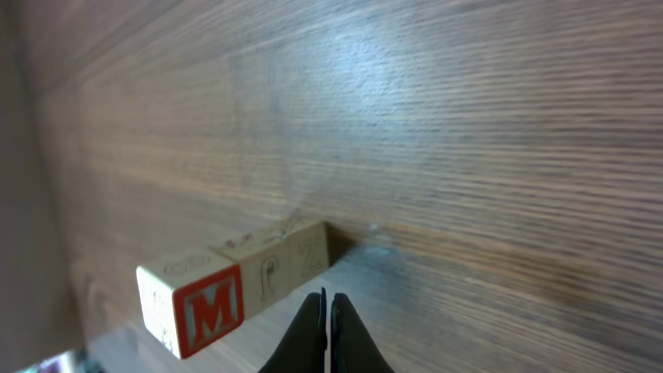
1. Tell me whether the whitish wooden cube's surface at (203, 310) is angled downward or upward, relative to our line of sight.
Down
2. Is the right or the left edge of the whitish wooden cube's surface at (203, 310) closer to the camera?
Left
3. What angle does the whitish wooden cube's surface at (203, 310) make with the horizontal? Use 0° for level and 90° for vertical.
88 degrees
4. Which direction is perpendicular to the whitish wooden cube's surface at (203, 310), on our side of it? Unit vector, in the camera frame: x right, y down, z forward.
[0.76, 0.08, -0.65]
